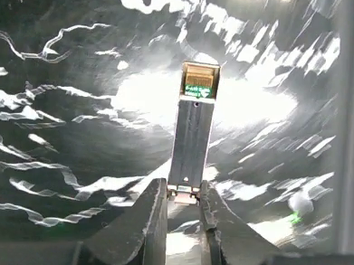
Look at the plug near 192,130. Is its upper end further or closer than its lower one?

closer

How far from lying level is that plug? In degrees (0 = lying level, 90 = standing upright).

34°

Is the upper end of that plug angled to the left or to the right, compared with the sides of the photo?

to the right

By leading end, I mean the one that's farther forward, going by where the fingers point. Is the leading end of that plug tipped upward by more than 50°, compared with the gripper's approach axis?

yes

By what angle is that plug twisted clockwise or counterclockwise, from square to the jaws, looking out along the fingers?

clockwise by 8°

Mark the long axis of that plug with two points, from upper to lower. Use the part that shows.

204,62 and 181,197

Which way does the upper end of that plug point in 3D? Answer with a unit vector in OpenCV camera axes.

(0.12, -0.86, -0.50)

